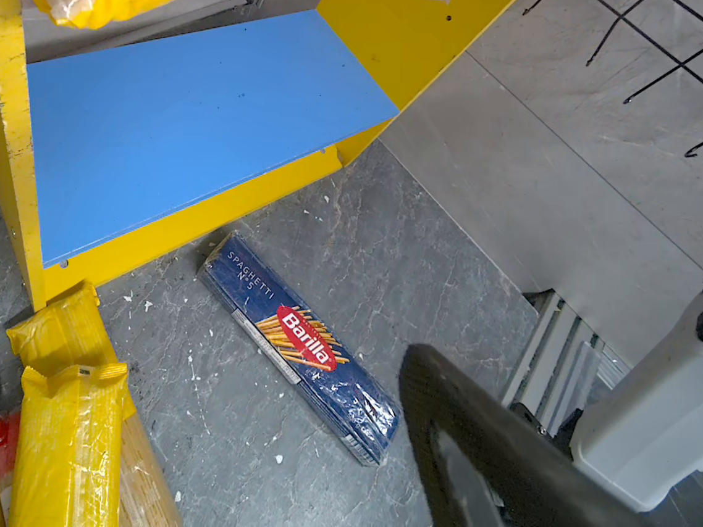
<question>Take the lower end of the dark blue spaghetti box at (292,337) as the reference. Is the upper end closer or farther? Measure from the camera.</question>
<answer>closer</answer>
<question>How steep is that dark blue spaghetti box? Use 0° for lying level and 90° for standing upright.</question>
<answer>1°</answer>
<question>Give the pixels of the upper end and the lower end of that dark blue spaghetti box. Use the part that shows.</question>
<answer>(213,250) and (392,446)</answer>
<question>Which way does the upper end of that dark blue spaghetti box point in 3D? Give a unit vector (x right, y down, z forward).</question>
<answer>(-0.72, -0.68, -0.18)</answer>
